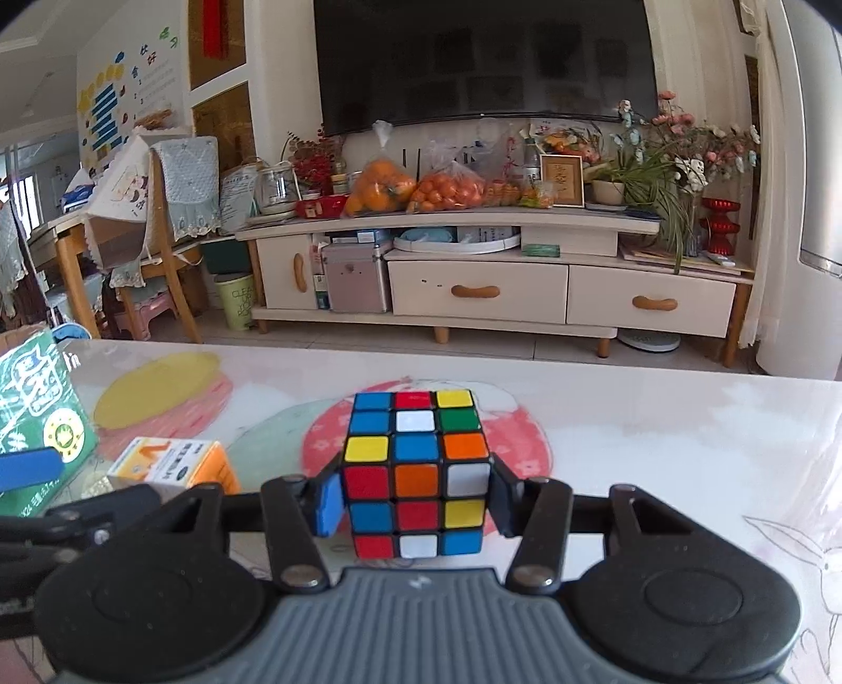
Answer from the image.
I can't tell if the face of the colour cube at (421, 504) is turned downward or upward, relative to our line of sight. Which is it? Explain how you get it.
Normal (right, down, forward): (0.02, 0.27, -0.96)
Result: down
